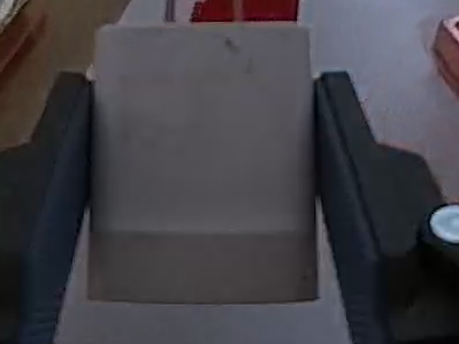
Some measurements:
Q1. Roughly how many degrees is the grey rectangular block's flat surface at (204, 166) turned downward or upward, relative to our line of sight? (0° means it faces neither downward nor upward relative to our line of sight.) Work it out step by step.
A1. Normal (right, down, forward): (0.00, -0.14, -0.99)
Result: Upward by 8 degrees

